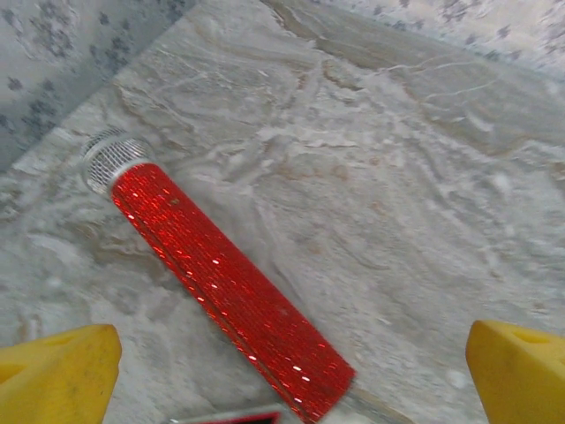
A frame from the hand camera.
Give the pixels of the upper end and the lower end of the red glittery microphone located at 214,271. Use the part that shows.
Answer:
93,136 and 334,404
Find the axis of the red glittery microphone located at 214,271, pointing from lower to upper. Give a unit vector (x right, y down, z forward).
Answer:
x=-0.69, y=-0.66, z=0.28
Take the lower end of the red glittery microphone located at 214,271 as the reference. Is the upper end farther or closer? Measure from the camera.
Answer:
farther
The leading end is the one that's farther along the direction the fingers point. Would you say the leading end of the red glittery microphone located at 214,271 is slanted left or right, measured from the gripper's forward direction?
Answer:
left
